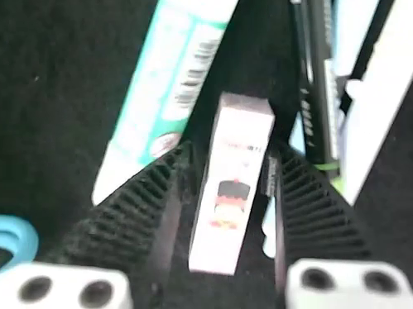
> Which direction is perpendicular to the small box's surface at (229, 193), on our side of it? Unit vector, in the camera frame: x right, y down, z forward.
x=-0.04, y=0.50, z=-0.87
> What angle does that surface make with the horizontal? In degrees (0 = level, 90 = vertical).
4 degrees
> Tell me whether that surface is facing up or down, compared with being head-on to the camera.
down
